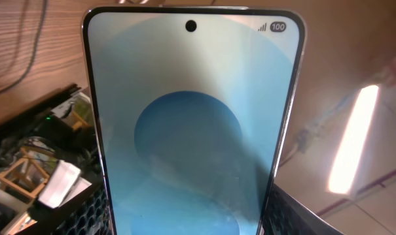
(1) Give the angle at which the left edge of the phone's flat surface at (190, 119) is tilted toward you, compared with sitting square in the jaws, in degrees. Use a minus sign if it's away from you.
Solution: -2
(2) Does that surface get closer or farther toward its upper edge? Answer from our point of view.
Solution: closer
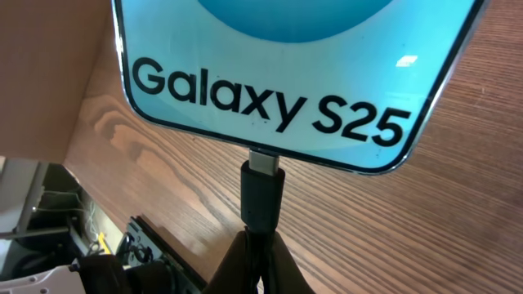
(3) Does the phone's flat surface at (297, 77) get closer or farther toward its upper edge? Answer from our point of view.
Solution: closer
